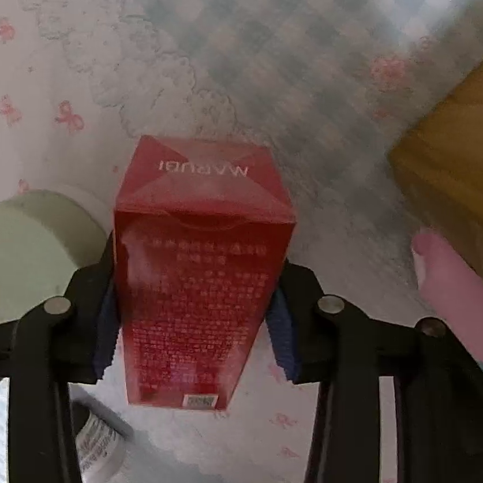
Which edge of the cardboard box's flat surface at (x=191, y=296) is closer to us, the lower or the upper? the upper edge
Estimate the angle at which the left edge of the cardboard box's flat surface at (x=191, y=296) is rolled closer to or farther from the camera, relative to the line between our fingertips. 2 degrees farther from the camera
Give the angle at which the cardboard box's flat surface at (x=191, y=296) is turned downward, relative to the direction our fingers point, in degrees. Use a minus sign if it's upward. 5
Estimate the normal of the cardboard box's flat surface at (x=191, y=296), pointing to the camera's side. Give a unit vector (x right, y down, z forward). [0.09, 0.58, -0.81]
